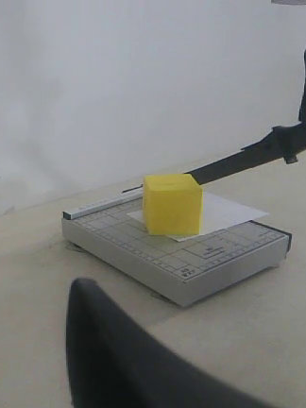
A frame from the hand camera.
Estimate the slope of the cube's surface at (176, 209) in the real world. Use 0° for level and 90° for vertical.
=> 90 deg.
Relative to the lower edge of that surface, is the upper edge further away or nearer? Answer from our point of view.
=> Nearer.
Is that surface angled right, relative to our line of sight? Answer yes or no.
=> Yes.
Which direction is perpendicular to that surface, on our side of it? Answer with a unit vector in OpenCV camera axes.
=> x=0.12, y=0.38, z=-0.92
